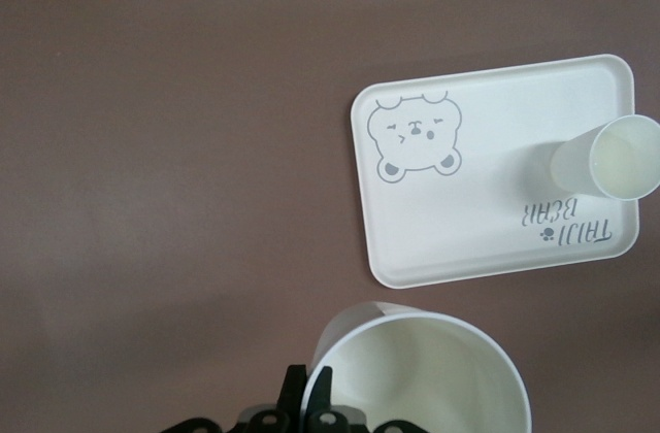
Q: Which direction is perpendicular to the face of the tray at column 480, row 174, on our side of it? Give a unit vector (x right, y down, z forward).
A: [0.03, 0.04, -1.00]
